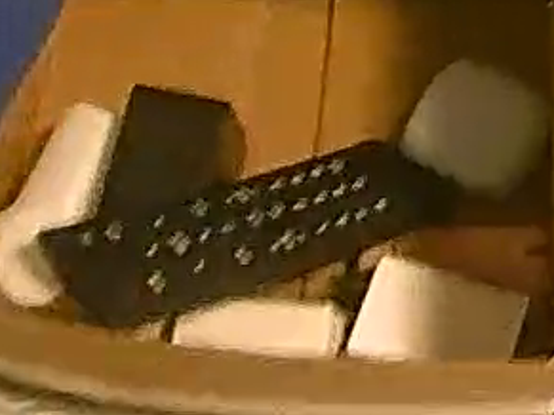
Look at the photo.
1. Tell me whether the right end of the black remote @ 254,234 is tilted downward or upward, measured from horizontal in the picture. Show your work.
Ends: right 443,160; left 63,296
Result: up
